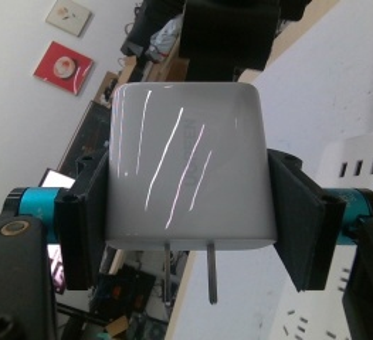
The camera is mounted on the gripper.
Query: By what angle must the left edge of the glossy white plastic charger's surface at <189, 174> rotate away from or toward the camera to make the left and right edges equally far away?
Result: turn it away from the camera by 4°
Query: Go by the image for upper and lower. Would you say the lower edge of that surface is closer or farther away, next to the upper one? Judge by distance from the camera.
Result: closer
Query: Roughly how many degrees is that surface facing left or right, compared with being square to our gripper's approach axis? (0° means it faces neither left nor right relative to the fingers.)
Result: left by 2°
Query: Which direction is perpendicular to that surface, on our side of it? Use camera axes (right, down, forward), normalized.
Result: x=0.06, y=-0.28, z=-0.96
